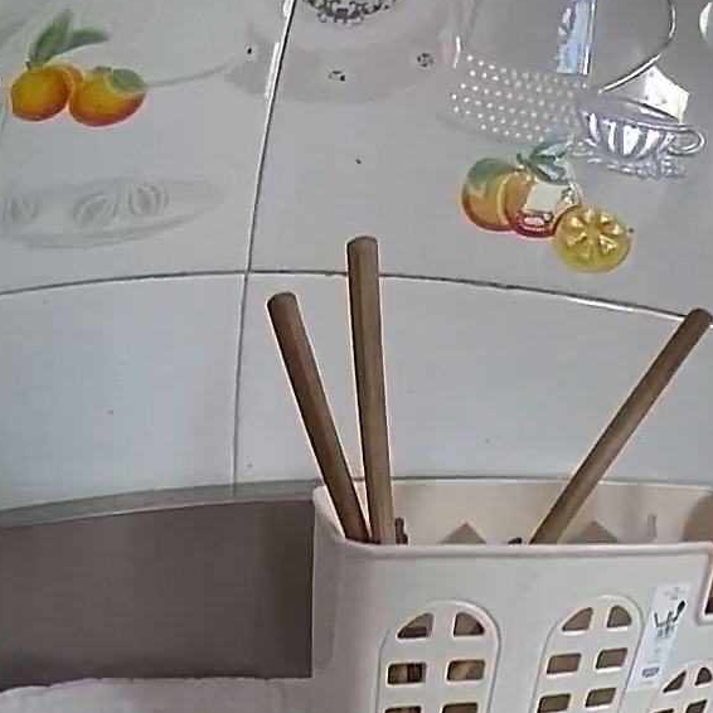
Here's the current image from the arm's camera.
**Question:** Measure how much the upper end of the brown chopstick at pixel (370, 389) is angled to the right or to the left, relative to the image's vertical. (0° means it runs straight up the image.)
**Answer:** left by 4 deg

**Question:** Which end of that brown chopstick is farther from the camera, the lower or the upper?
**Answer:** lower

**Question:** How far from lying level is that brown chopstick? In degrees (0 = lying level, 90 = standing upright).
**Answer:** 76 deg

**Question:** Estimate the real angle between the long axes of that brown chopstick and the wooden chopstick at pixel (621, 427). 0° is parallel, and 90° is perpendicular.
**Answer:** 35 deg

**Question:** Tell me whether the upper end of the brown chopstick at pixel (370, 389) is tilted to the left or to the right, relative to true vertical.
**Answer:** left

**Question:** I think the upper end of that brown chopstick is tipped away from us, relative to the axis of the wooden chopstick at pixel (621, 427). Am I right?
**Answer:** no

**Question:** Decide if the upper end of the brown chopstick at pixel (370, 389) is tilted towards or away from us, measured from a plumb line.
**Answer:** towards

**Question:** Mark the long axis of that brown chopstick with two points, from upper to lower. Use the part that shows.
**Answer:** (362, 236) and (384, 544)

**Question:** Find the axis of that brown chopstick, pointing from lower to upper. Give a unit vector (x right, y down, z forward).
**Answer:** (-0.09, -0.94, -0.33)

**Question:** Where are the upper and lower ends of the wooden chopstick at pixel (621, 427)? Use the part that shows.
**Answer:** (705, 310) and (538, 548)

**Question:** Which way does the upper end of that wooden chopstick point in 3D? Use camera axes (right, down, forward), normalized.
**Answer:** (0.47, -0.87, -0.14)

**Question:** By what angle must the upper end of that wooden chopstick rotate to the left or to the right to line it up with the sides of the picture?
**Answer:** turn it left by 35 deg

